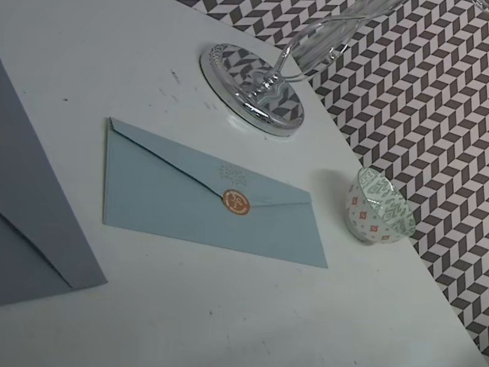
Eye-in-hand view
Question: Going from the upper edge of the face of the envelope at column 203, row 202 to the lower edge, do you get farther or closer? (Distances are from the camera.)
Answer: Closer

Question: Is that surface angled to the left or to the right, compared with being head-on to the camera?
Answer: Right

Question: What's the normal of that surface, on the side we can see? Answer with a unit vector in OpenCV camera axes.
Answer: [0.63, -0.57, -0.53]

